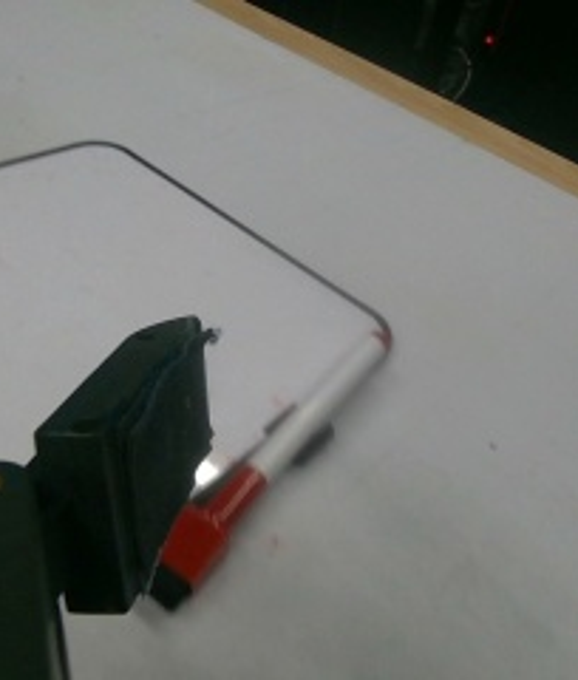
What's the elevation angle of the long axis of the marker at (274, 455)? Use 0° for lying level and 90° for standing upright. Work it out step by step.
Ends: lower (148, 592); upper (385, 332)
Axis, upper to lower (right, down, forward): x=-0.56, y=0.50, z=-0.66
Up: x=0.13, y=-0.72, z=-0.68
Result: 1°
